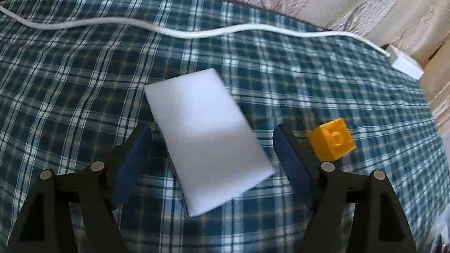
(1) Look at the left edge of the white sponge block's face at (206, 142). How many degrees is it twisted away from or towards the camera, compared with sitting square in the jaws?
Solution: towards by 7 deg
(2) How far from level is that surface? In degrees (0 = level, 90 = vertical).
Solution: 4 deg
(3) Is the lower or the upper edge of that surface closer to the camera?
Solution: lower
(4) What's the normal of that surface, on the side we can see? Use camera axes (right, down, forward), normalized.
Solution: [0.20, -0.36, -0.91]
